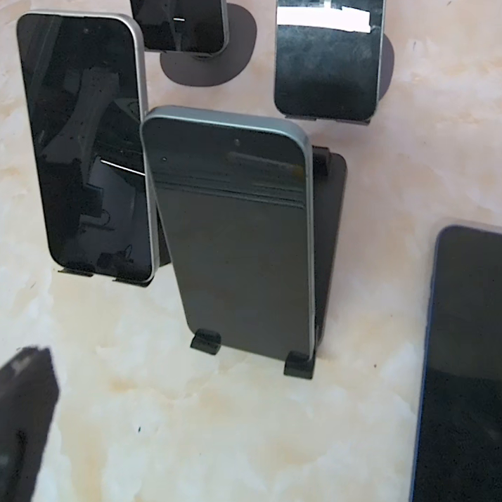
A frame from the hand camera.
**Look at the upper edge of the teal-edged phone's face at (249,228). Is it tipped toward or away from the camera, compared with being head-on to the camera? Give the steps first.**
Normal (right, down, forward): [-0.31, 0.75, -0.59]
Result: Toward

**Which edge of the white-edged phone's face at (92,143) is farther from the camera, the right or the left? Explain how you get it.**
Normal (right, down, forward): [-0.28, 0.54, -0.79]
Result: Left

